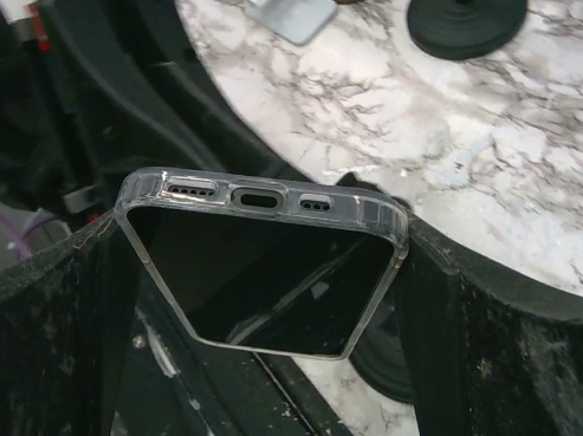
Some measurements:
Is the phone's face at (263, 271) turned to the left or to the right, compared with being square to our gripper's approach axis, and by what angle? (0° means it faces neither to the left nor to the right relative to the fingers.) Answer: to the left by 5 deg
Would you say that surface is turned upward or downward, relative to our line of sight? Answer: downward
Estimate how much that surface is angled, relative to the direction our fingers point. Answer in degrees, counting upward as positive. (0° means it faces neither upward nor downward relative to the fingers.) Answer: 0
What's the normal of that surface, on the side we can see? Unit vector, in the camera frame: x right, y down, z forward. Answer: [-0.08, 0.84, -0.54]
